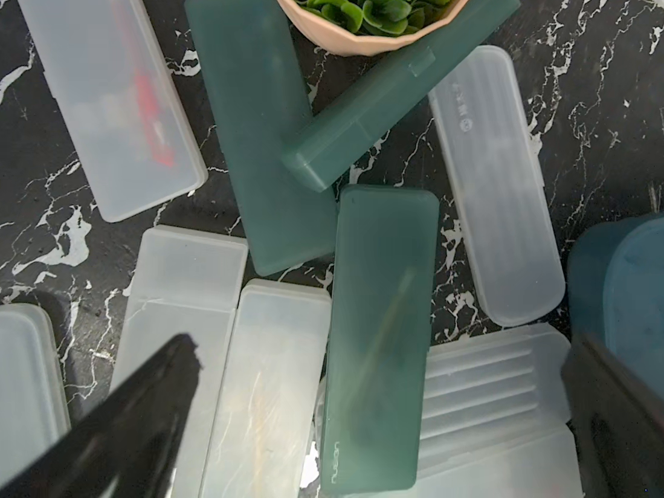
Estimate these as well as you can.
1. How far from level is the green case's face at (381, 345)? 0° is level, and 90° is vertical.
4 deg.
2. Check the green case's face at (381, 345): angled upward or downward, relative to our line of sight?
Downward.
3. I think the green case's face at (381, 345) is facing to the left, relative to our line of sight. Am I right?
No.
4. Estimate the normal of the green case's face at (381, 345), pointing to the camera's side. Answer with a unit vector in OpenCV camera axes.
x=0.09, y=0.18, z=-0.98
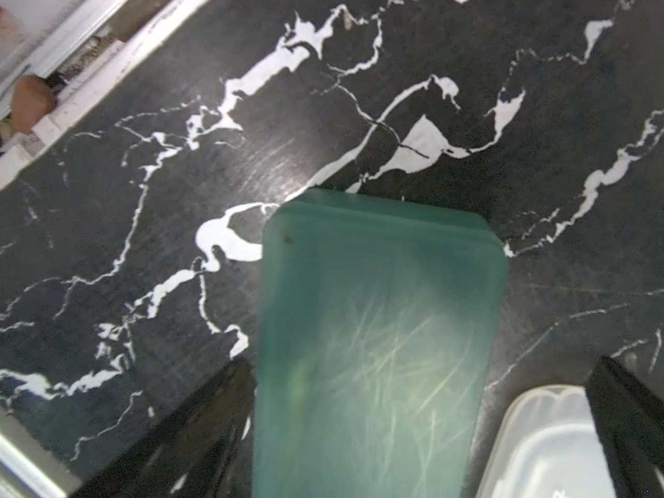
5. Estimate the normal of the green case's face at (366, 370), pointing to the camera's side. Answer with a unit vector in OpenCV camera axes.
x=-0.23, y=0.38, z=-0.90
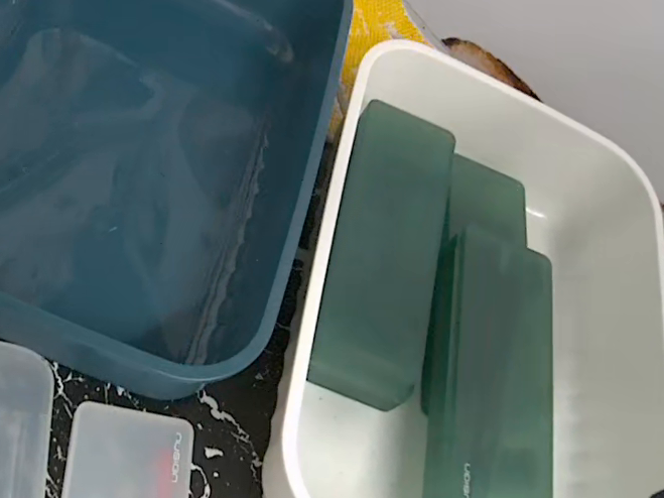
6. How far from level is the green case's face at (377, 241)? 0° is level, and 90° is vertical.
1 deg.
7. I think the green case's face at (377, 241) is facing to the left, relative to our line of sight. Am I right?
No.
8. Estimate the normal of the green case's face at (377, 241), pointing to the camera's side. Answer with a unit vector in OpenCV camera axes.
x=0.43, y=-0.51, z=-0.74
